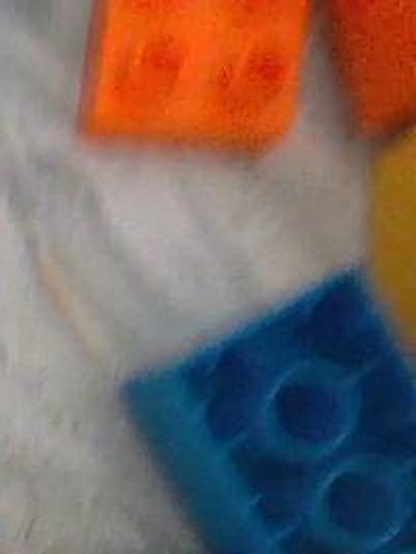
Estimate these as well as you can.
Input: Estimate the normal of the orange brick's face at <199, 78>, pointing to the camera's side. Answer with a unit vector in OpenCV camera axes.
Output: [0.38, -0.18, -0.90]
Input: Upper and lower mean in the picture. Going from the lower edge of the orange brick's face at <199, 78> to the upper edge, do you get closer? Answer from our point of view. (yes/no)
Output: no
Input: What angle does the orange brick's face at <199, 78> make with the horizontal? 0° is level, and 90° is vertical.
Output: 3 degrees
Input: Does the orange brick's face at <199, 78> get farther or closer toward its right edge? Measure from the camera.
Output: farther
